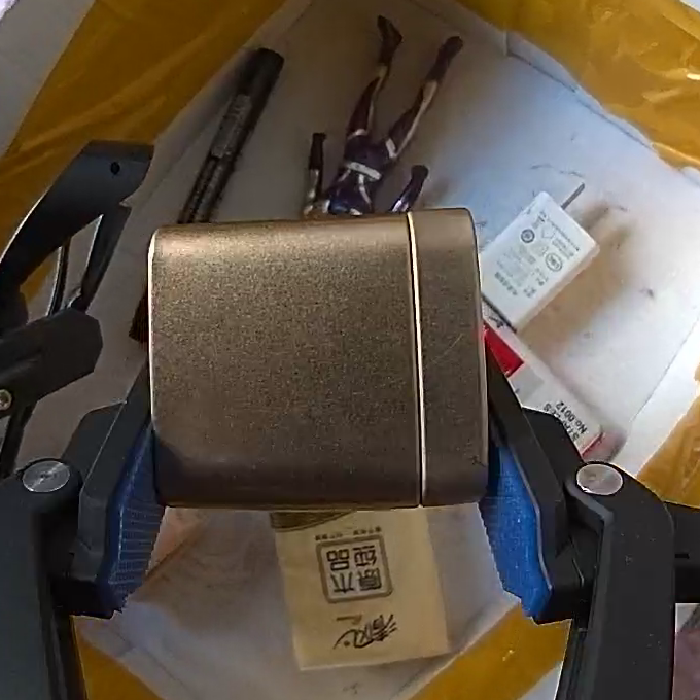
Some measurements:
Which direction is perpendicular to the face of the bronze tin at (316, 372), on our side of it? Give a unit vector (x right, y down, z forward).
x=-0.06, y=0.02, z=-1.00

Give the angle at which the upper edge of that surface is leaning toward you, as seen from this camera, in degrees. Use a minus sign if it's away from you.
3

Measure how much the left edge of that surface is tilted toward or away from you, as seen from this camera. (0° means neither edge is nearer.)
Away by 7°.

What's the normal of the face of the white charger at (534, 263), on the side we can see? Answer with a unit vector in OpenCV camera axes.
x=-0.21, y=-0.04, z=-0.98

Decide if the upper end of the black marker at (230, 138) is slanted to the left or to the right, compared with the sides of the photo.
Right.

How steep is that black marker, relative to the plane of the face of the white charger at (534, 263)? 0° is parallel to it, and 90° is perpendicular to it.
3°.

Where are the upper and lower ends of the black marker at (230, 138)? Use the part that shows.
(271, 49) and (190, 228)

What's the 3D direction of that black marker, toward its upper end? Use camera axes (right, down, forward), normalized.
x=0.36, y=-0.93, z=0.01

